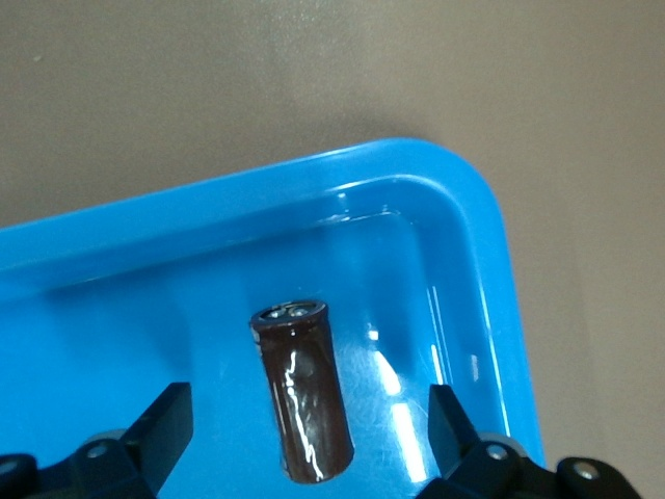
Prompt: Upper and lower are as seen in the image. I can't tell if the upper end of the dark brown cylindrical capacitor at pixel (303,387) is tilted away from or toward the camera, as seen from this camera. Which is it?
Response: Toward

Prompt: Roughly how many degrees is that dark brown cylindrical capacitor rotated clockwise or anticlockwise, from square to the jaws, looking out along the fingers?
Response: 10 degrees anticlockwise

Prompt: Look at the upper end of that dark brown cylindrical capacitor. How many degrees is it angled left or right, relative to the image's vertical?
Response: 13 degrees left

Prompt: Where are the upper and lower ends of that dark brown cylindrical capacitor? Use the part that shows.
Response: (284,303) and (324,480)

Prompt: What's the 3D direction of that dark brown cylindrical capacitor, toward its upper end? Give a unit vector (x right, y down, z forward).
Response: (-0.20, -0.97, -0.13)

